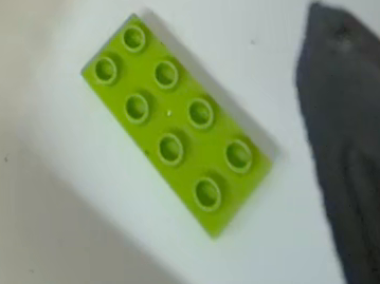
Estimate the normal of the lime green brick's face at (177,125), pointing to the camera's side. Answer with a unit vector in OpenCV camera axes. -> [-0.11, -0.12, -0.99]
